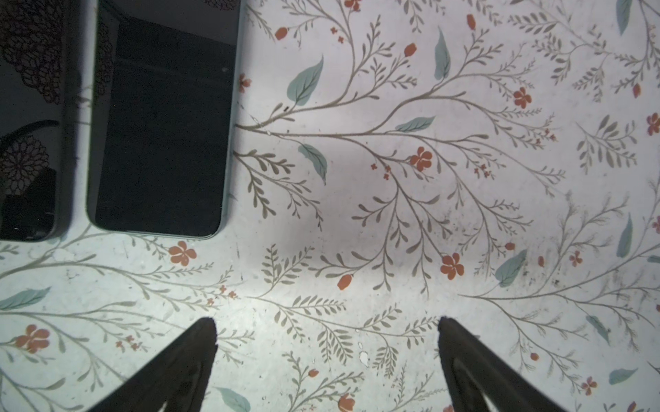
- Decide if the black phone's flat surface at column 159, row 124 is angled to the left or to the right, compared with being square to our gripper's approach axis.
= to the right
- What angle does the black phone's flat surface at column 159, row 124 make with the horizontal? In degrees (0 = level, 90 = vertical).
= 1 degree
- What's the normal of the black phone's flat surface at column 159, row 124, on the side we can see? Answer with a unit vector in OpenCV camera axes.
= (0.15, 0.08, -0.99)
